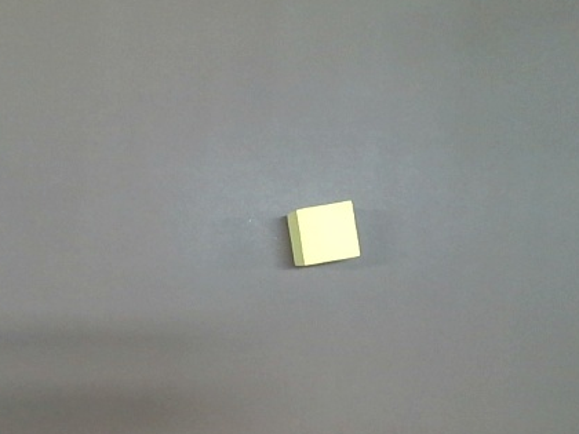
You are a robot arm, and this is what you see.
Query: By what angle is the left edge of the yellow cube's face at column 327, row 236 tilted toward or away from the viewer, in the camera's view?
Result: toward the viewer by 11 deg
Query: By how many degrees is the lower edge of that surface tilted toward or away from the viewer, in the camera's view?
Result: toward the viewer by 3 deg
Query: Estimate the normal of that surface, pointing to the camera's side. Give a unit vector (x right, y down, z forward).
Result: (0.12, -0.08, -0.99)
